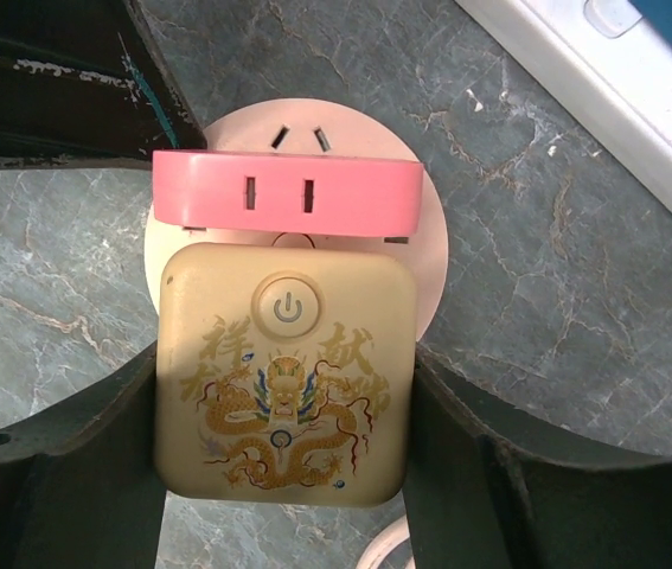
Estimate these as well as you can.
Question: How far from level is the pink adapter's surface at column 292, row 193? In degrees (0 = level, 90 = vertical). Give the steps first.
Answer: Normal (right, down, forward): [0.04, 0.12, -0.99]
Up: [0.01, 0.09, -1.00]
Result: 2°

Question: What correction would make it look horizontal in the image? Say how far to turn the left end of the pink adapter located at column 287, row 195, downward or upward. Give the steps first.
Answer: Ends: left column 152, row 188; right column 421, row 202
Result: turn it 3° downward

